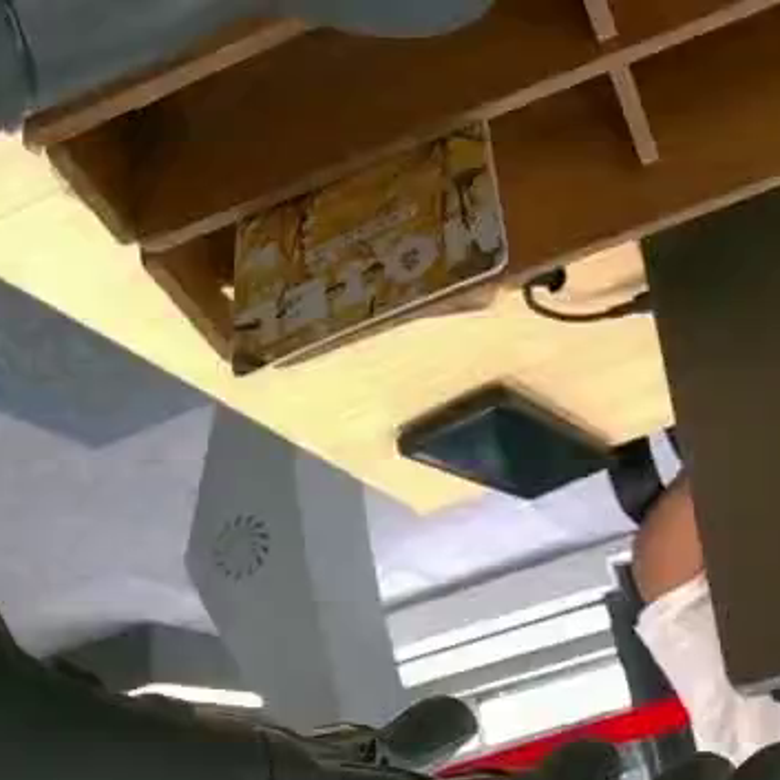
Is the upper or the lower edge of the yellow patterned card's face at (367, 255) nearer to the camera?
lower

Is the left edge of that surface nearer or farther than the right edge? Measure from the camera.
farther

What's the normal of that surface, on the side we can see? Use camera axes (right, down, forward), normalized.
[-0.50, -0.52, -0.69]

